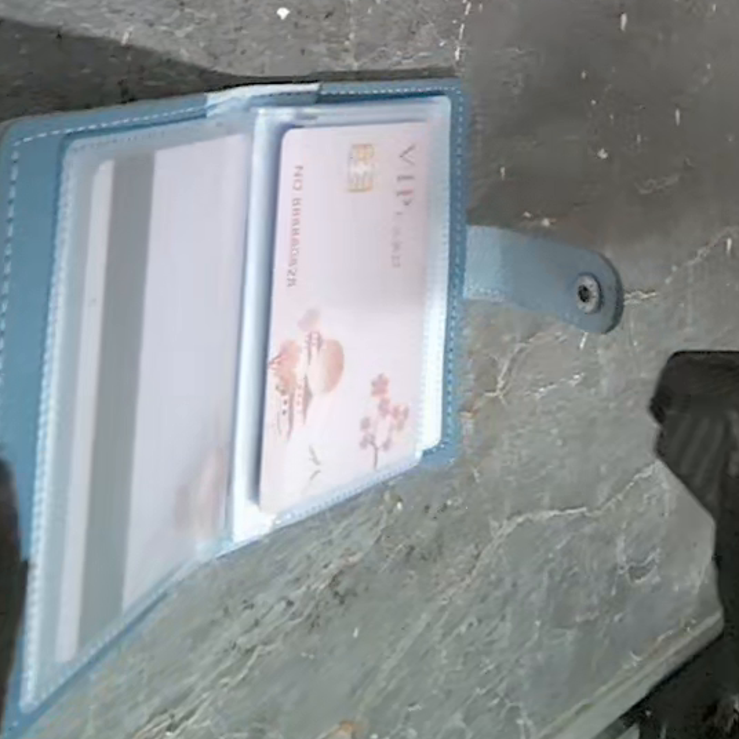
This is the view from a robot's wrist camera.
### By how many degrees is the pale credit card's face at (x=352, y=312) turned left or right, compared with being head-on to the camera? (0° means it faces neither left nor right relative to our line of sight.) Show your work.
Normal (right, down, forward): (0.70, 0.28, -0.66)
Result: 45 deg right.

